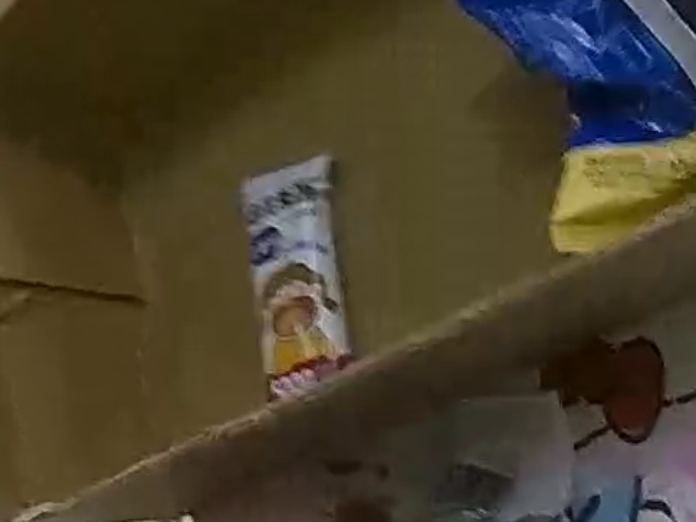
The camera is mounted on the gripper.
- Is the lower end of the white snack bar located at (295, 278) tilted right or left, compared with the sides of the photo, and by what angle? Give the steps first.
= Ends: lower (312, 395); upper (280, 160)
Result: right by 8 deg
